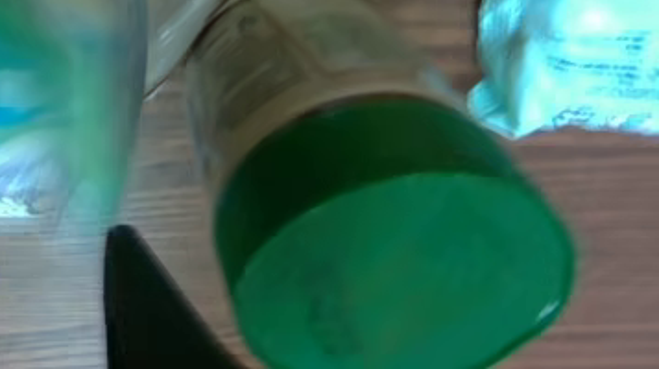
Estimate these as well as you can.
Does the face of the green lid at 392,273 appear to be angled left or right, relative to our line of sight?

right

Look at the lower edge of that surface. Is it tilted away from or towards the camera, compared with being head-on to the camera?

away

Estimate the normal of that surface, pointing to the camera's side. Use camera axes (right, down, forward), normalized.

[0.29, 0.65, -0.71]

